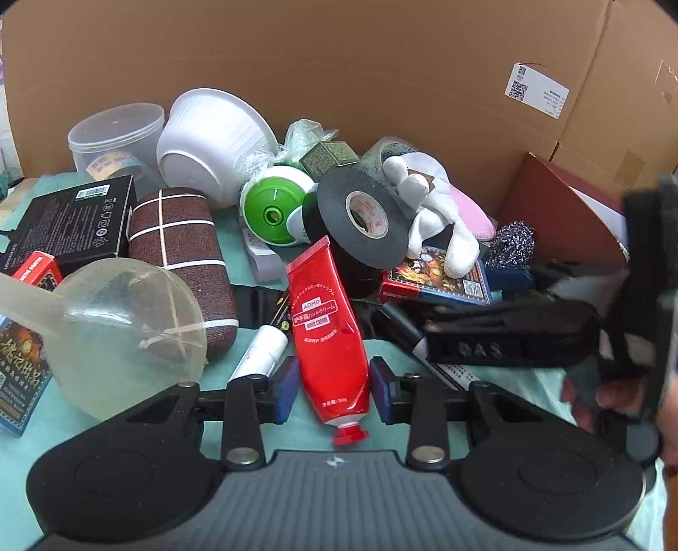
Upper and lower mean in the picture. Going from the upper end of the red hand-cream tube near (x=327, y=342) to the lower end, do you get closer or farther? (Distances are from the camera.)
closer
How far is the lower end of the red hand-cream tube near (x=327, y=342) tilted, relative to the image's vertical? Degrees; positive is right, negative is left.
12
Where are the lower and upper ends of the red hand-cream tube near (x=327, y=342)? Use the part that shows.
(x=350, y=443) and (x=305, y=240)
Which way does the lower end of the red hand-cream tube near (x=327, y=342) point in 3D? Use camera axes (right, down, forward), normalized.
x=0.22, y=0.82, z=-0.53
